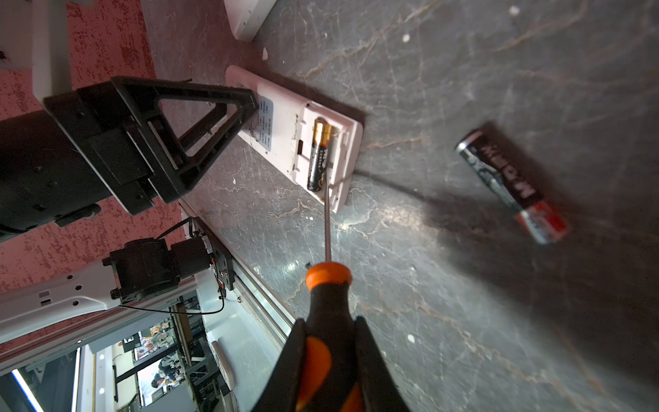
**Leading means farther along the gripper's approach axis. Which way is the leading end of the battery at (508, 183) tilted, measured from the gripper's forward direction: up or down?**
up

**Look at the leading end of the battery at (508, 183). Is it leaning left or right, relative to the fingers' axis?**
left

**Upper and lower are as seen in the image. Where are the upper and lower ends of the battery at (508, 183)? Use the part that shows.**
(466, 136) and (559, 240)

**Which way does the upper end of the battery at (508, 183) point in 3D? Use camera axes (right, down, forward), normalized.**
[-0.51, -0.81, 0.29]

